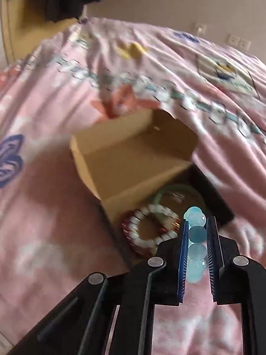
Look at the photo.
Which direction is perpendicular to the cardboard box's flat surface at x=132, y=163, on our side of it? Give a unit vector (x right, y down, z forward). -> x=-0.10, y=-0.64, z=-0.76
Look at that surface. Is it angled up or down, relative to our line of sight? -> up
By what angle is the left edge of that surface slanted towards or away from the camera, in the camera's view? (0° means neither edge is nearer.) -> away by 8 degrees
